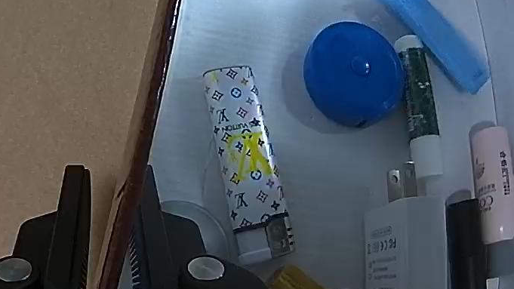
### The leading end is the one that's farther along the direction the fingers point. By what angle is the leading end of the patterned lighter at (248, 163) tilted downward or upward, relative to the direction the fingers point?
45° upward

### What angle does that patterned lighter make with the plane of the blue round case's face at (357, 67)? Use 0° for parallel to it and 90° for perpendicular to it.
2°

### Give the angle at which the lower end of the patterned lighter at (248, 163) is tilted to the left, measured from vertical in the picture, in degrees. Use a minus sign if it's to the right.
-14

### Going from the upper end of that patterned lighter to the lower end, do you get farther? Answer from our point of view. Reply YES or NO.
NO

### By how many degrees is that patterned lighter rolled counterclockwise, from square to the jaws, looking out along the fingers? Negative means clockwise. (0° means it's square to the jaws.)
11

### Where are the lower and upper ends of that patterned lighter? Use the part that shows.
(270, 260) and (222, 66)

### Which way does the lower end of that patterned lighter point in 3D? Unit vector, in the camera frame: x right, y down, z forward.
x=0.26, y=0.93, z=-0.25

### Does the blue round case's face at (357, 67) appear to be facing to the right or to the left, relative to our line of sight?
to the right

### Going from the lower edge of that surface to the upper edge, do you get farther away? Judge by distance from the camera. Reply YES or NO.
YES

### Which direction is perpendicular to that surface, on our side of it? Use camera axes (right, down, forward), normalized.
x=0.26, y=-0.29, z=-0.92

